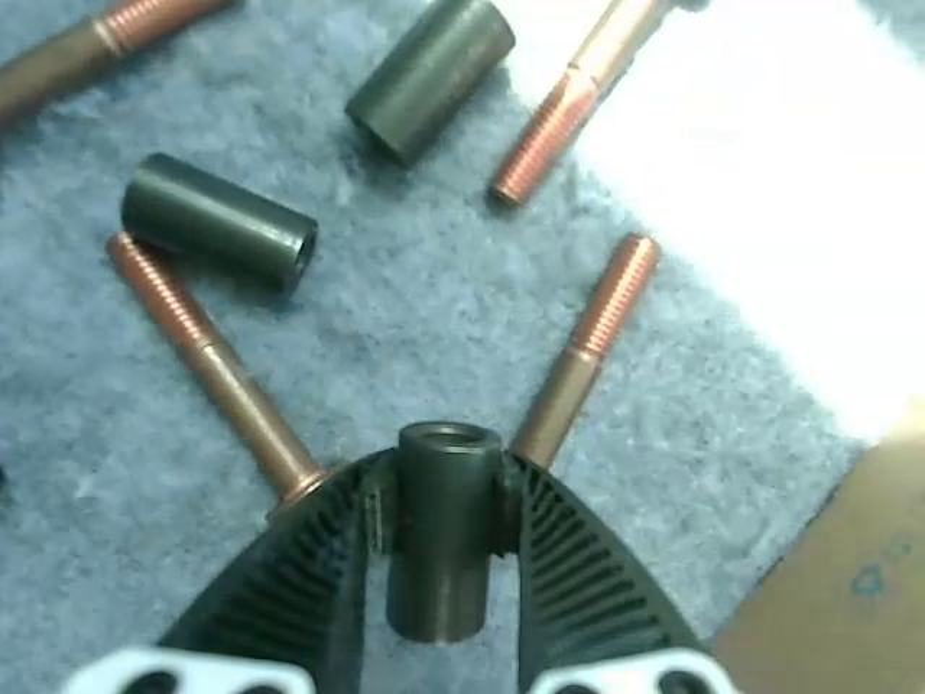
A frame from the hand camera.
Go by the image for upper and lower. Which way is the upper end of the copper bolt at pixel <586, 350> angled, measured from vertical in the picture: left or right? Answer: Right.
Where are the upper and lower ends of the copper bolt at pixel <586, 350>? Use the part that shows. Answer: <646, 236> and <528, 460>
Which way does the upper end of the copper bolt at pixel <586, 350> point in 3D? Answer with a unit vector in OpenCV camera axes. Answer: (0.46, -0.89, -0.05)
